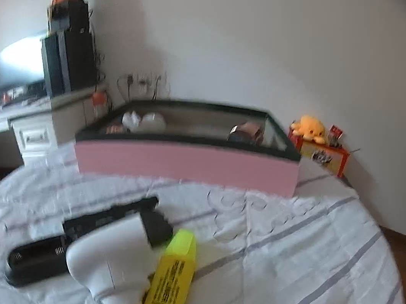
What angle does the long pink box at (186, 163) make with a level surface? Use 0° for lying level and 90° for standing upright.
1°
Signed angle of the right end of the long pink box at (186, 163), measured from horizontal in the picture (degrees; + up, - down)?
-7
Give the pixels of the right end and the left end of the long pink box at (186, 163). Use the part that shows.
(297, 182) and (74, 156)
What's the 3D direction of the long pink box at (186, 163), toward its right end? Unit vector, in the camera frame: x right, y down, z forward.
[0.99, 0.11, -0.04]
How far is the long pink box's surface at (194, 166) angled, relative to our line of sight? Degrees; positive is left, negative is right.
7
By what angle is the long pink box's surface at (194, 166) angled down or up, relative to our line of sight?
down by 23°
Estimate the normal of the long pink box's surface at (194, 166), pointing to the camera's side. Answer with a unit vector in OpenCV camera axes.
[-0.07, 0.32, -0.94]
